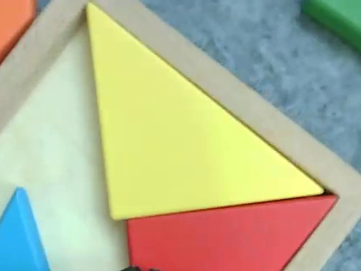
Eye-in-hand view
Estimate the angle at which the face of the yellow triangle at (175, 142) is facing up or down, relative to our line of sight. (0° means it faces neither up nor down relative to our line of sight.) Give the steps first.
Normal (right, down, forward): x=0.05, y=-0.16, z=-0.99
Result: up by 8°
